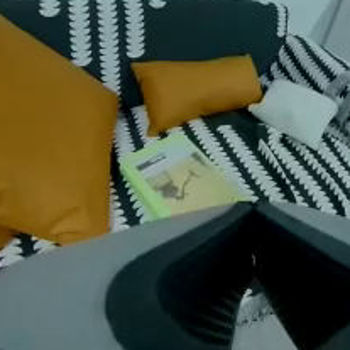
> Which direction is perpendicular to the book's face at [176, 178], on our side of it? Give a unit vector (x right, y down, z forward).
x=0.03, y=-0.57, z=-0.82
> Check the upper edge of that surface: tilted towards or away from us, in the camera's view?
Away.
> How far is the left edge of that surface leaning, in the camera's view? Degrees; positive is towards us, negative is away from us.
2
